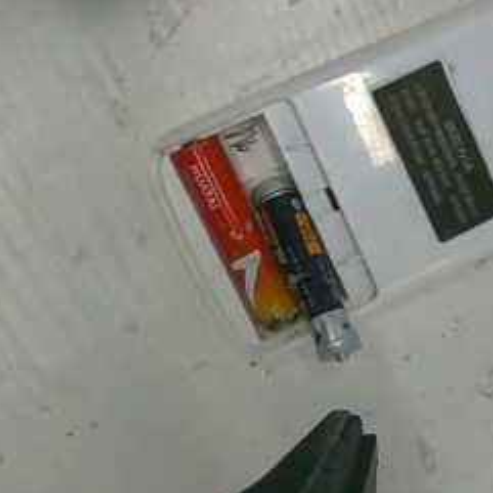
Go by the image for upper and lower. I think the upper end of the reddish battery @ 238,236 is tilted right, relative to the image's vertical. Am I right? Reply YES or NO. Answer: NO
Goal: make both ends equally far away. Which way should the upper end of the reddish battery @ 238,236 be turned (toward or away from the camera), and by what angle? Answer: turn it away from the camera by 7°
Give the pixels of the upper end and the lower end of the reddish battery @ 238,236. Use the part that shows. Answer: 193,141 and 281,328
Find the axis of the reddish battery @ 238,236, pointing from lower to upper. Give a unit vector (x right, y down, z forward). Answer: [-0.41, -0.90, -0.13]
